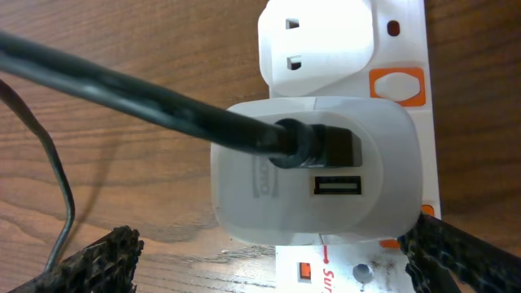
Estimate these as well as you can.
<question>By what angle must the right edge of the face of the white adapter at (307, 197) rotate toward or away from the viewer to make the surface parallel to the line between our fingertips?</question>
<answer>turn it 20° away from the viewer</answer>
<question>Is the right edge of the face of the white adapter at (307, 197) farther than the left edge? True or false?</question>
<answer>false</answer>
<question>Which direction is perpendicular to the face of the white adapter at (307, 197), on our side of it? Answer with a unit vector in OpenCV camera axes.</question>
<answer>[-0.34, 0.01, -0.94]</answer>
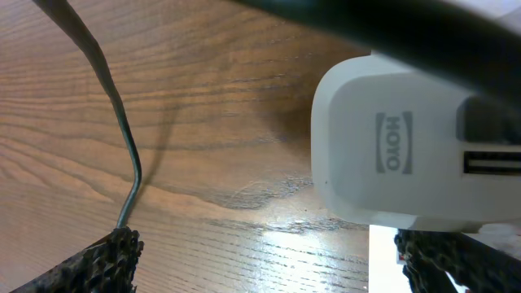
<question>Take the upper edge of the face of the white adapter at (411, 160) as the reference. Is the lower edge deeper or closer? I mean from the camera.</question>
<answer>deeper</answer>
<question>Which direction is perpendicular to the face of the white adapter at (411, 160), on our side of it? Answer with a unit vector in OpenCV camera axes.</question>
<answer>[-0.46, 0.11, -0.88]</answer>
